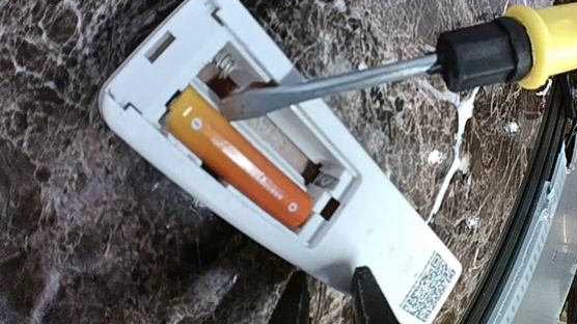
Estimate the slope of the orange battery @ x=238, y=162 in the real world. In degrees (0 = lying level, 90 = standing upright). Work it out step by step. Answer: Ends: right x=306, y=219; left x=172, y=102
Axis, left to right (right, down, forward): [0.62, 0.58, 0.53]
Up: [0.56, 0.15, -0.82]
Result: 0°.
